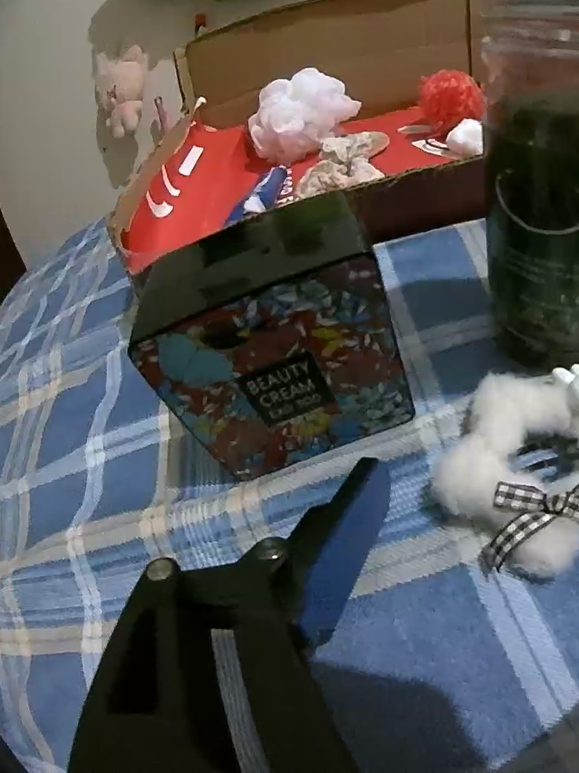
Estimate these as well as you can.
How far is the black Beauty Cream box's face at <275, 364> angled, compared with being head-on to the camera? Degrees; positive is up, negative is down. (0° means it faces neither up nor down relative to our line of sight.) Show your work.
Normal (right, down, forward): (0.10, 0.70, -0.70)
Result: -42
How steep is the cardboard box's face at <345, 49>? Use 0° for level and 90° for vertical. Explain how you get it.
Normal (right, down, forward): (0.10, 0.70, -0.71)
Up: (-0.37, -0.61, -0.70)
Result: 88 deg
